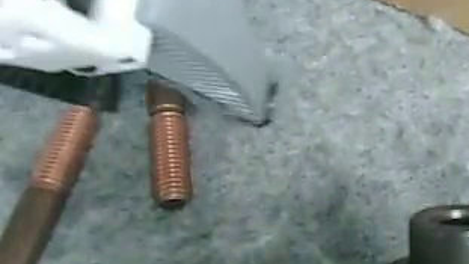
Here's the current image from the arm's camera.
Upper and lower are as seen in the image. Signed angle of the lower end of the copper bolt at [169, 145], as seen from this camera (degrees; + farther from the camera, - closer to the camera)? -29
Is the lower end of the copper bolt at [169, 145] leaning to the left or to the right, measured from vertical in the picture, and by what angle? 4 degrees to the right
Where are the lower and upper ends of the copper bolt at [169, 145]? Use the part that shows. [173, 209] and [165, 81]
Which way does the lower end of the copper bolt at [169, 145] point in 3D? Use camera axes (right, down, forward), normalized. [0.08, 0.87, -0.49]
